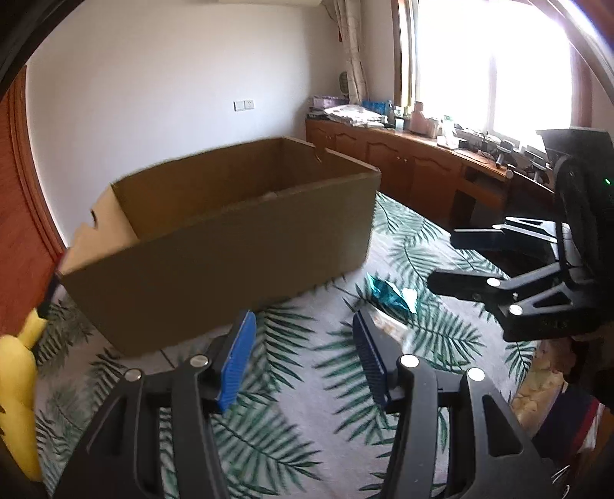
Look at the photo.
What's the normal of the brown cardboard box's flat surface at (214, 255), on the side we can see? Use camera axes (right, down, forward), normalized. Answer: x=0.51, y=0.55, z=-0.66
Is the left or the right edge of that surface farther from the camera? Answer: right
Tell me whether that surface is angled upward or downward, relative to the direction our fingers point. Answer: down
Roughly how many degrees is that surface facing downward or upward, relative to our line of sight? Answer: down by 36 degrees
